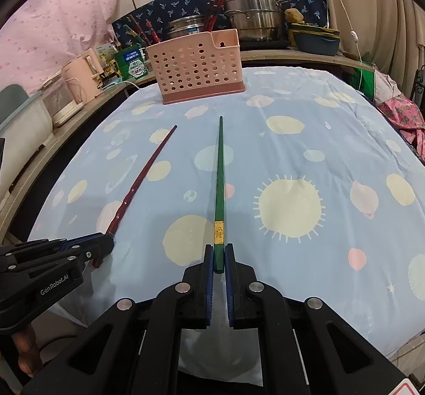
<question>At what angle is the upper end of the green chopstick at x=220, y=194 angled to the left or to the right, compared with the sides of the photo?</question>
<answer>1° to the right</answer>
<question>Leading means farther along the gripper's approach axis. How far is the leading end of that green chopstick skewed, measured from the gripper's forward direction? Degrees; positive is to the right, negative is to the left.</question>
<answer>1</answer>
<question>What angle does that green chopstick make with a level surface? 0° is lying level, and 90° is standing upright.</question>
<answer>5°</answer>
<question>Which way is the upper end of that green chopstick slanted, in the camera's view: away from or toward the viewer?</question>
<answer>Away from the viewer</answer>
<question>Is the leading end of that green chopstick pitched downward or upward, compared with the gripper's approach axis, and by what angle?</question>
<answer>34° upward</answer>
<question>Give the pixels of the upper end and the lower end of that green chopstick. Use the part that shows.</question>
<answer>x=221, y=116 and x=218, y=273</answer>
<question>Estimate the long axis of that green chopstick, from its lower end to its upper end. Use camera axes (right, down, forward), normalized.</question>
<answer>x=0.04, y=-0.73, z=0.69</answer>
